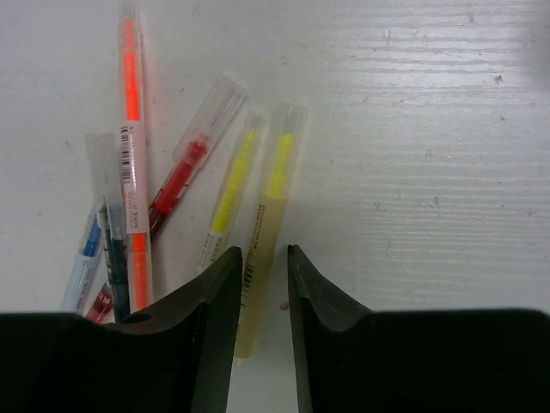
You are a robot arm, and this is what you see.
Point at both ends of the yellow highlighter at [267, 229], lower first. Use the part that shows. [241, 358] and [292, 104]
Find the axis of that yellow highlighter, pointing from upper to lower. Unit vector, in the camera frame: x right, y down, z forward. [-0.19, 0.97, 0.16]
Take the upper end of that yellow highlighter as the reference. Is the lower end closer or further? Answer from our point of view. Further.
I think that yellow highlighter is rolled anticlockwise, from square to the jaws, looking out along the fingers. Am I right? No.
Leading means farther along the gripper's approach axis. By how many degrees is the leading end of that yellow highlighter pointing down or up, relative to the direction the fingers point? 49 deg up.
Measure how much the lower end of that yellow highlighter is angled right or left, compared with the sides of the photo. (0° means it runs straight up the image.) 11 deg left.
